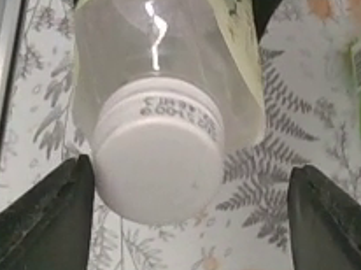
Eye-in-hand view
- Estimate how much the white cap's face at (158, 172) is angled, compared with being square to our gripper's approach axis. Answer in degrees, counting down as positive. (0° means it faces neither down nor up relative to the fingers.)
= -25
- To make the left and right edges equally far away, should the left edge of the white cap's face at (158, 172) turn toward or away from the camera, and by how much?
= Turn it 1° away from the camera
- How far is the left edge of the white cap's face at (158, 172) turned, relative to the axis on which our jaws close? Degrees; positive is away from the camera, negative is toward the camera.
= -4
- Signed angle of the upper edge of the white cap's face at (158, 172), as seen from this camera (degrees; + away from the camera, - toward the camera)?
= -31
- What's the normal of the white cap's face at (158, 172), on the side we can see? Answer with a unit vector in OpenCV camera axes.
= x=0.04, y=0.48, z=-0.88
